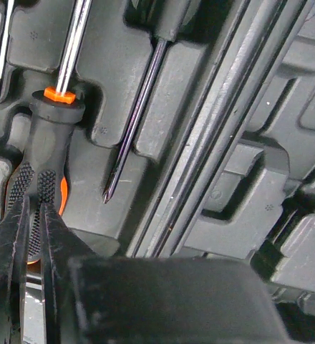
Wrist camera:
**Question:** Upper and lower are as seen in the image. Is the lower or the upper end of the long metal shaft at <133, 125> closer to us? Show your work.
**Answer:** Ends: upper <164, 39>; lower <105, 202>
Axis, lower to upper (right, down, forward): [0.35, -0.85, -0.40]
Result: upper

